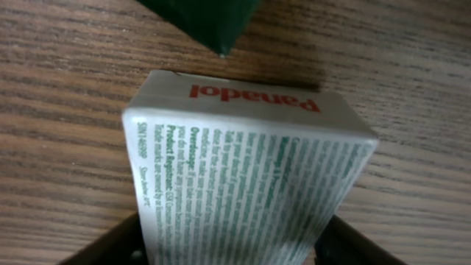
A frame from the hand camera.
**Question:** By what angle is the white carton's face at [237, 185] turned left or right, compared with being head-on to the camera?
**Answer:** Right by 4°

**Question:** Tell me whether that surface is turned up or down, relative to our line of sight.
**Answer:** Down

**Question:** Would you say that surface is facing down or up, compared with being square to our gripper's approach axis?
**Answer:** Down

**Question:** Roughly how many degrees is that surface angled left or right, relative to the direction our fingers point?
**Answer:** Right by 3°

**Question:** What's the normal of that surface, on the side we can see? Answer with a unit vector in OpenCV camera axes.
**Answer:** [0.04, 0.56, -0.83]

